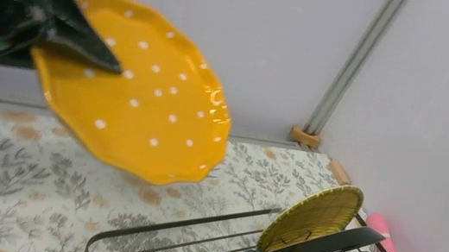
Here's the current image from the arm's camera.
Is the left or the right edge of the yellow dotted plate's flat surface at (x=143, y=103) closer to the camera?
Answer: the left edge
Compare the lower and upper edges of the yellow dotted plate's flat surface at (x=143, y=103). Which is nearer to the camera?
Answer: the lower edge
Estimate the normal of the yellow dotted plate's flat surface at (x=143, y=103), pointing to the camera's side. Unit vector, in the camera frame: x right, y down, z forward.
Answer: [0.69, -0.31, -0.65]
